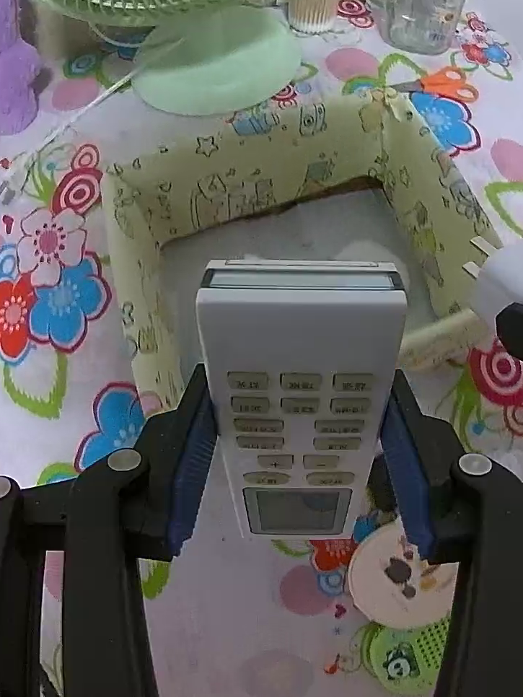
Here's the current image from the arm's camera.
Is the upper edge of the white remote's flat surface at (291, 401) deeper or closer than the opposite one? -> closer
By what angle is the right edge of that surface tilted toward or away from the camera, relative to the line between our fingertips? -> toward the camera by 1 deg
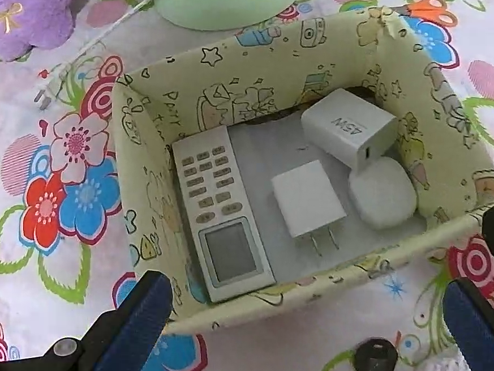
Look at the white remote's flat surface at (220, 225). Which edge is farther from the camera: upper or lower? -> the upper edge
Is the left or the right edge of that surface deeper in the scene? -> the left edge
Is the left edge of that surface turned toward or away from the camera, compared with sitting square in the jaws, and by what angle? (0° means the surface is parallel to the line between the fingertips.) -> away from the camera by 1 deg
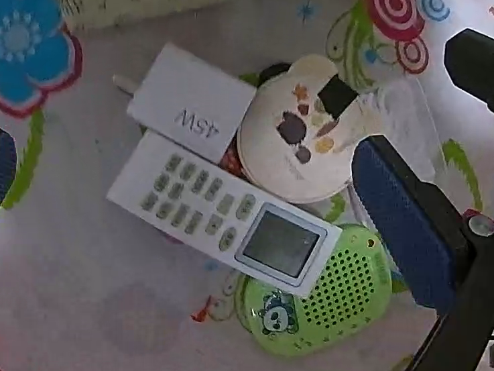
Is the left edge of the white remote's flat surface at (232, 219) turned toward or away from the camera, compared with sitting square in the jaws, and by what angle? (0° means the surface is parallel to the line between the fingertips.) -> 0 deg
